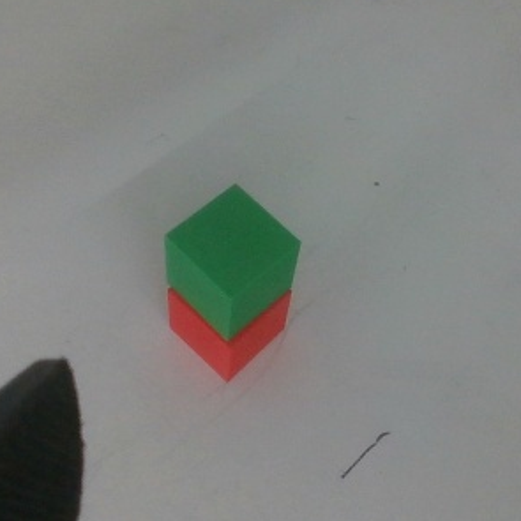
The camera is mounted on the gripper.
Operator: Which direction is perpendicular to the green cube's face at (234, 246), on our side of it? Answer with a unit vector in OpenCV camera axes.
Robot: x=0.10, y=-0.32, z=-0.94
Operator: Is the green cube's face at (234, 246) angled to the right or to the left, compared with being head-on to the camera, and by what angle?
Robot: 4° right.
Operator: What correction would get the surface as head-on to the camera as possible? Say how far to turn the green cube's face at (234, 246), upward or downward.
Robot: Turn it 20° down.
